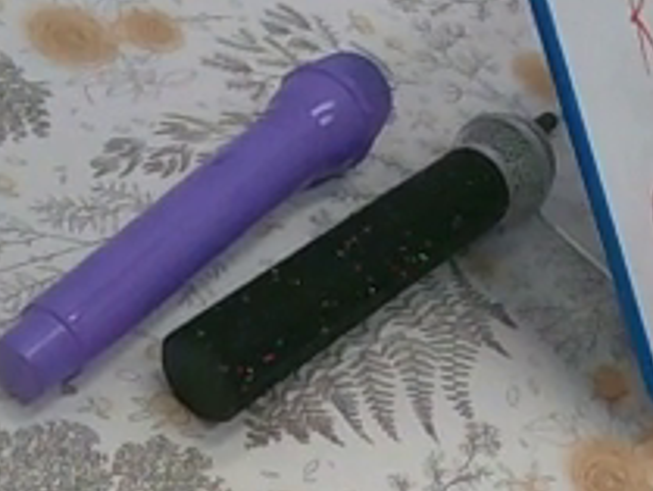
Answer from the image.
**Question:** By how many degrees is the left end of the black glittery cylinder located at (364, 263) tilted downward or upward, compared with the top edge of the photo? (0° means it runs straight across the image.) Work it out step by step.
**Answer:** Ends: left (174, 396); right (561, 126)
Result: down by 35 degrees

